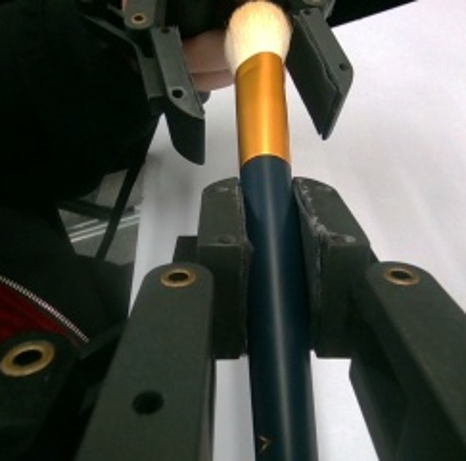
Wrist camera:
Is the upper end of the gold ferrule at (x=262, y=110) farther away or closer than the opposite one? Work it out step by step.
Ends: upper (x=257, y=53); lower (x=266, y=164)
Axis, lower to upper (right, down, forward): [-0.05, -0.96, 0.27]
Result: farther away
